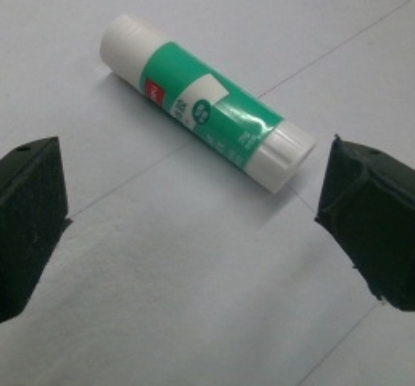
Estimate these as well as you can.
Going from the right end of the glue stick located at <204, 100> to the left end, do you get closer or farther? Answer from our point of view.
Farther
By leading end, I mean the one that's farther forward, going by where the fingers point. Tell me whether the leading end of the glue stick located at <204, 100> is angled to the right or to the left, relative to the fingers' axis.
Left
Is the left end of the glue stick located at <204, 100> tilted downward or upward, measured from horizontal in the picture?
Up
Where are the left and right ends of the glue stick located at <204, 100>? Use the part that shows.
<107, 28> and <296, 169>
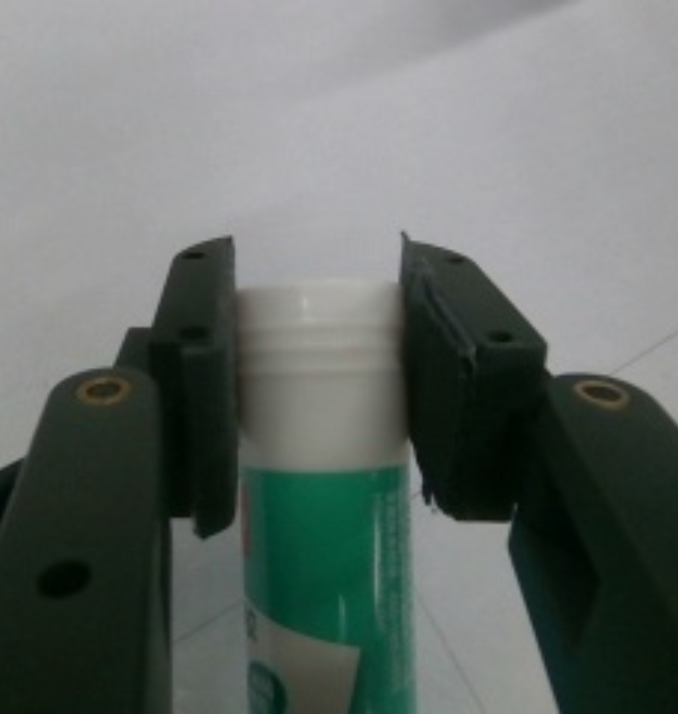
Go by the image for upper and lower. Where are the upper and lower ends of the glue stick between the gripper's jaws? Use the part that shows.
<320, 281> and <331, 713>
